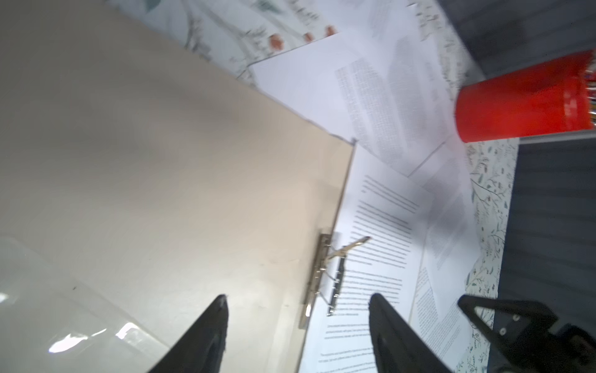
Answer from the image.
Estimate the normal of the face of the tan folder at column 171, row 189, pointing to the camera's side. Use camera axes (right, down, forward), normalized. [0.52, 0.04, -0.85]
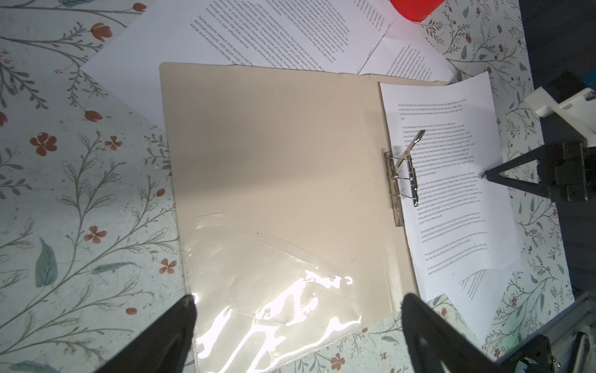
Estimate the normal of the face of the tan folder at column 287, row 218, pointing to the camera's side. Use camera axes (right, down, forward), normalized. [0.35, -0.09, -0.93]
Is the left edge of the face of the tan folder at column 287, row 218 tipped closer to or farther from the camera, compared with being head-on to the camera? Closer to the camera.
